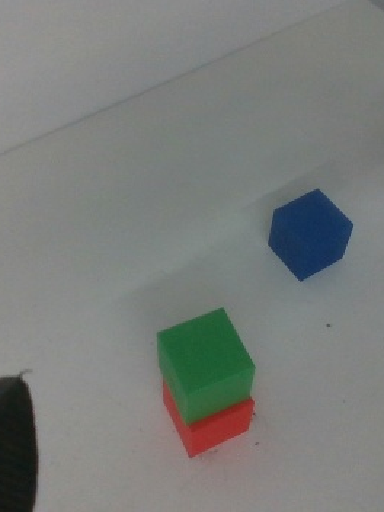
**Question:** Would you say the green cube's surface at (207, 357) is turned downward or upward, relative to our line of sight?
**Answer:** Upward.

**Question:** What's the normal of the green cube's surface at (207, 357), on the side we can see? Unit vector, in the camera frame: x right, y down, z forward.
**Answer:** (0.00, -0.55, -0.84)

